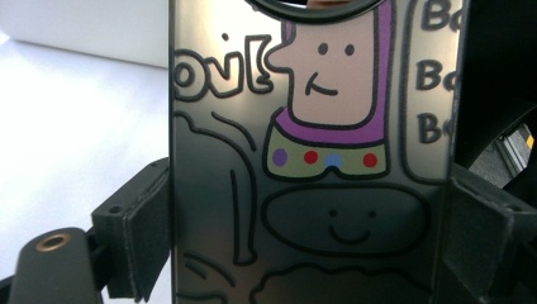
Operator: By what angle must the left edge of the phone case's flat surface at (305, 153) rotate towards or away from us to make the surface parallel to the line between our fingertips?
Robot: Turn it 4° towards us
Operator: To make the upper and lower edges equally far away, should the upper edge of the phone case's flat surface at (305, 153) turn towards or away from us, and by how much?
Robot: Turn it 8° away from us
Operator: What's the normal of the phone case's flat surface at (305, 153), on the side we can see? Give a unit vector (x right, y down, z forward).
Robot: x=-0.07, y=0.13, z=-0.99
